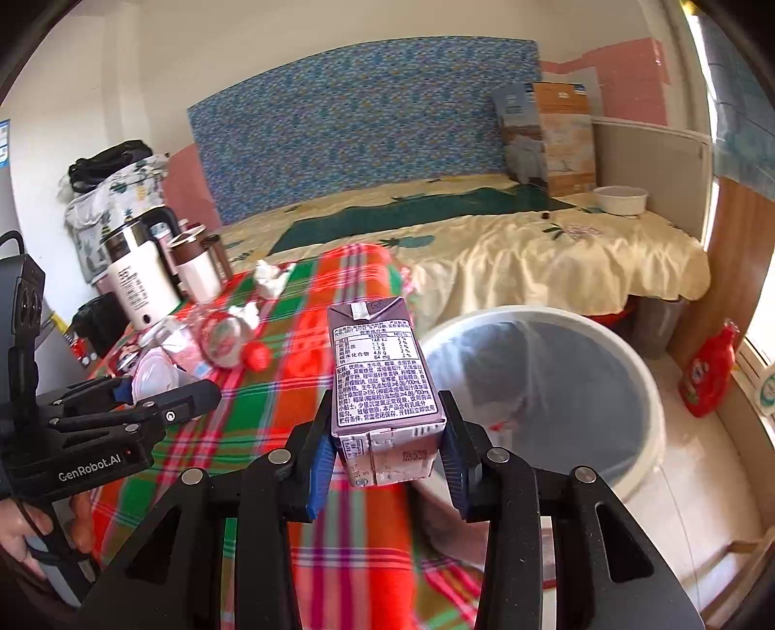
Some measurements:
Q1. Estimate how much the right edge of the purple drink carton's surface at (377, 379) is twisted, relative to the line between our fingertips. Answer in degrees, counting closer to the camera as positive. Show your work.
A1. Normal (right, down, forward): [0.00, -0.74, -0.68]
Line between the fingertips: [1.00, 0.00, 0.01]
Result: 0

